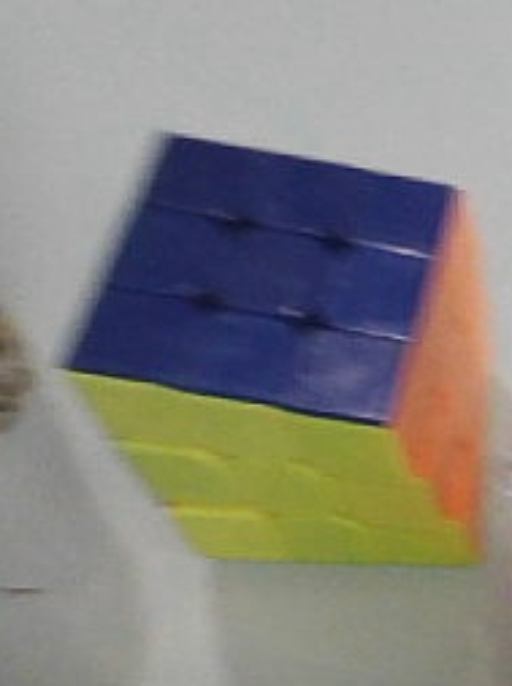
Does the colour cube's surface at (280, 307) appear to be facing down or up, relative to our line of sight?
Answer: up
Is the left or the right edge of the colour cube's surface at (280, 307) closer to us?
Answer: right
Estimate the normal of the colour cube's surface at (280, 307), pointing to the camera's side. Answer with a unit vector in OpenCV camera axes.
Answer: (-0.24, -0.59, -0.77)
